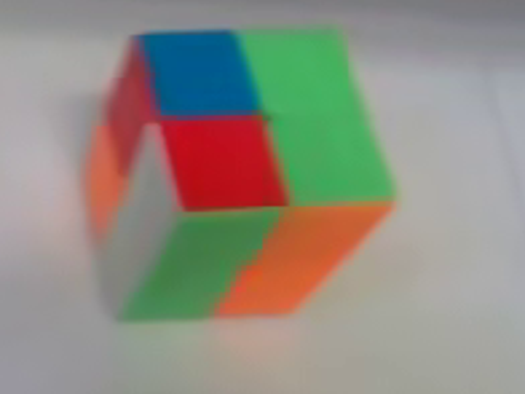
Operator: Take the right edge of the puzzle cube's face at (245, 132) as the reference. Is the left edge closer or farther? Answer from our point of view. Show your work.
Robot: Normal (right, down, forward): [0.36, -0.59, -0.72]
Result: closer
